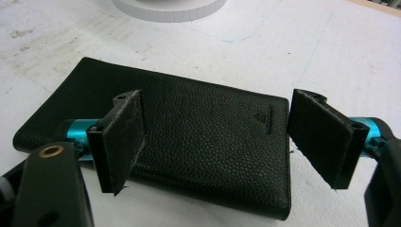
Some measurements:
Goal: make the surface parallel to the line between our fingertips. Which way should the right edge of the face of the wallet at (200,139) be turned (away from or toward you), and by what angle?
Turn it 1° toward me

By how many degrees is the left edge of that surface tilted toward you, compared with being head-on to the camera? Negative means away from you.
2

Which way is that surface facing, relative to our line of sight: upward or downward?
Upward

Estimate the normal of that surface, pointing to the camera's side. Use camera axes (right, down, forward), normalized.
[0.04, -0.58, -0.82]

